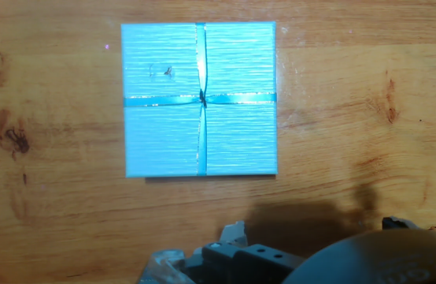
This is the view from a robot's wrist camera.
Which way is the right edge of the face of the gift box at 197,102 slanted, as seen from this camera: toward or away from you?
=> toward
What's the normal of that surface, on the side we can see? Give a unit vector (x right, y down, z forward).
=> [-0.09, 0.04, -1.00]
